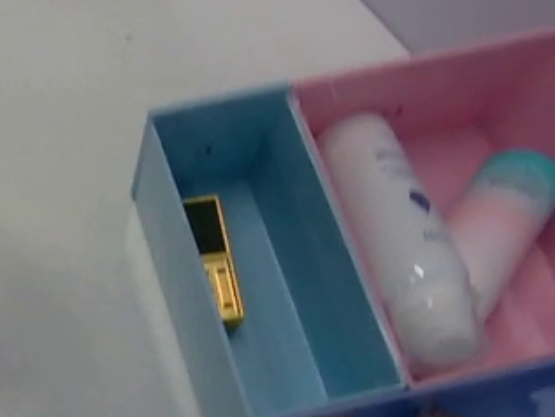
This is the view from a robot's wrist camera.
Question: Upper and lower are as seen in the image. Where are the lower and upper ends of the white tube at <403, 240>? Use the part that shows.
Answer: <457, 363> and <348, 117>

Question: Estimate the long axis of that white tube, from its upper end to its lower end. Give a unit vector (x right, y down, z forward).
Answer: (0.24, 0.69, -0.69)

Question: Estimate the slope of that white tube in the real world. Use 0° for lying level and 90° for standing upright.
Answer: 17°

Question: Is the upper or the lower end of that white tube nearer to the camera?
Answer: lower

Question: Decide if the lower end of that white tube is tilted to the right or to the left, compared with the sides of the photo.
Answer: right

